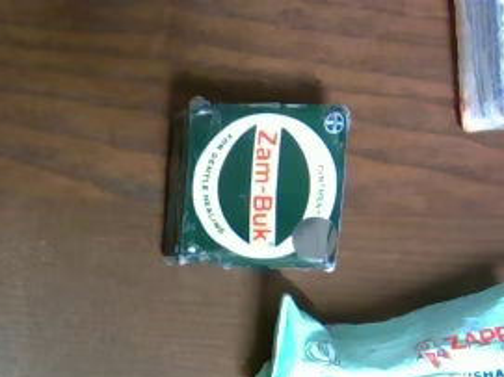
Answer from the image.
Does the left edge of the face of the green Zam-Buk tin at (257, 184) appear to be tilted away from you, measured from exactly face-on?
no

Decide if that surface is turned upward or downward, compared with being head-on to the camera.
up

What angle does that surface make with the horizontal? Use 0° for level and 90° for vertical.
1 deg

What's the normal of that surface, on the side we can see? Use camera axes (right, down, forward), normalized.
[0.35, -0.14, -0.93]

